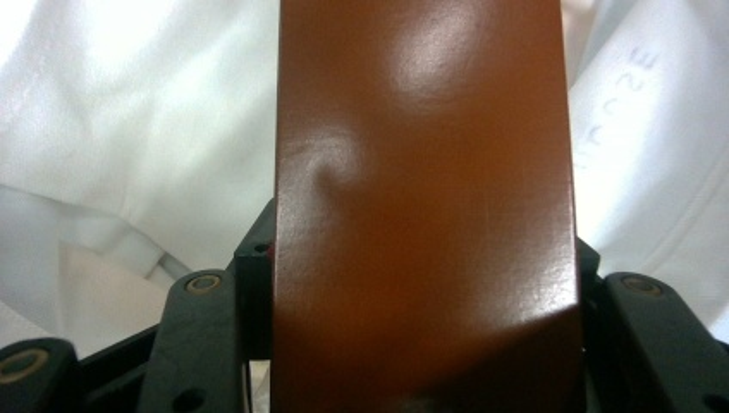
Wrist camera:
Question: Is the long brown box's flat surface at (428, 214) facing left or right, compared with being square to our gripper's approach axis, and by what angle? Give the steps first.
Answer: Normal (right, down, forward): [-0.01, -0.12, -0.99]
Fingers: [0.00, -0.32, 0.95]
Result: 1° left

